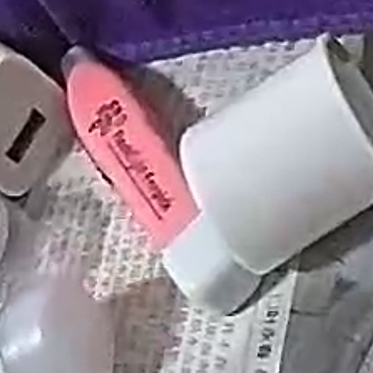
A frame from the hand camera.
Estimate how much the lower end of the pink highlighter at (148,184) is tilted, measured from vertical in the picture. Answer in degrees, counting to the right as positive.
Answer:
32
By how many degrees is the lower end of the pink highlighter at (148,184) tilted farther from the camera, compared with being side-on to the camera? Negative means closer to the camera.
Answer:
-50
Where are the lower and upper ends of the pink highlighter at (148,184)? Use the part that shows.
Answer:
(234,313) and (70,52)
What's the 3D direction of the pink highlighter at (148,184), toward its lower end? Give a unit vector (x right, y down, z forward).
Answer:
[0.40, 0.54, -0.74]
